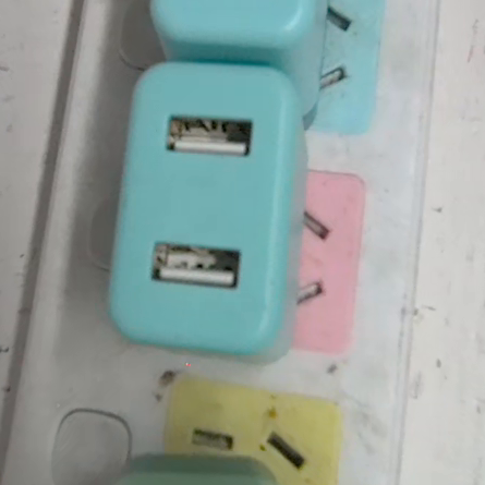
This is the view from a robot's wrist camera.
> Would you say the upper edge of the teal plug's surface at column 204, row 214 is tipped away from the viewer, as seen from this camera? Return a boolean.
True
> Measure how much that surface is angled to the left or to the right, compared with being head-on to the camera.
7° to the left.
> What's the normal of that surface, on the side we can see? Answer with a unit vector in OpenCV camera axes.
x=-0.08, y=-0.17, z=-0.98
